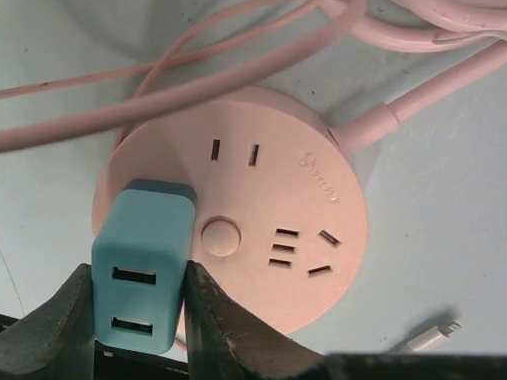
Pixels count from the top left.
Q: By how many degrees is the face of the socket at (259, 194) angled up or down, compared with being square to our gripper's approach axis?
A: 25° up
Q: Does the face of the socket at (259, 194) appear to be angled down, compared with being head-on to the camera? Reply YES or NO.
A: YES
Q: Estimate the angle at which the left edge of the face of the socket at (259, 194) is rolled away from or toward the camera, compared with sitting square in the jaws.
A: 15° away
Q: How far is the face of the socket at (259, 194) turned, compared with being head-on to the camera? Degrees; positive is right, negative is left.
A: -1
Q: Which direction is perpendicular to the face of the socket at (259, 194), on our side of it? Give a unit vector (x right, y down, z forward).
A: [-0.03, 0.35, -0.94]
